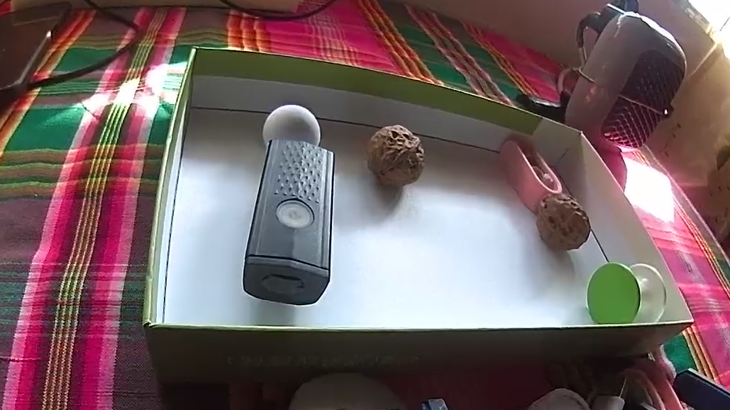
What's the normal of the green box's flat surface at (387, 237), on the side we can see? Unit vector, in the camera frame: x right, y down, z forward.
(0.32, -0.68, -0.66)
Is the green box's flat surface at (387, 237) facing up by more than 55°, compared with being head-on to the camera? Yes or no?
no
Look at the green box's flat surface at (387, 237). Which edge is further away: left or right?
the right edge
